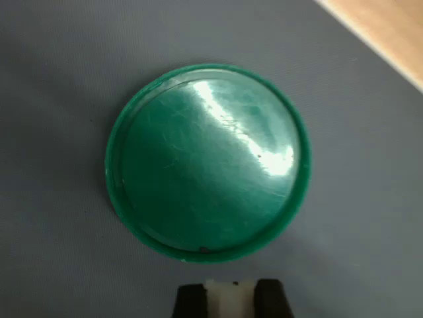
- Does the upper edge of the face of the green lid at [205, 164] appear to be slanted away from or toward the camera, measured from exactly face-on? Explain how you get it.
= Normal (right, down, forward): x=0.11, y=0.20, z=-0.97
Result: Toward.
